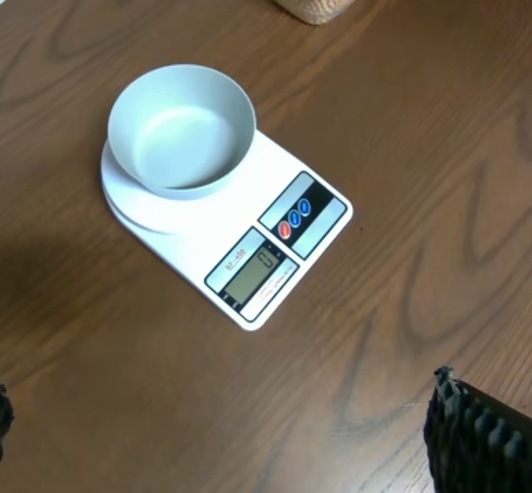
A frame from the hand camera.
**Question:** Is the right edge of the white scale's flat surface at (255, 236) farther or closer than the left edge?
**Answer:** farther

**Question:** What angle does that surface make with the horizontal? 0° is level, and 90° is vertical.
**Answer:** 7°

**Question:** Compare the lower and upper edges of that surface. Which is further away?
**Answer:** the upper edge

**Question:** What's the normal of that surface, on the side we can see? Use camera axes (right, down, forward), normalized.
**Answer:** [0.19, -0.25, -0.95]

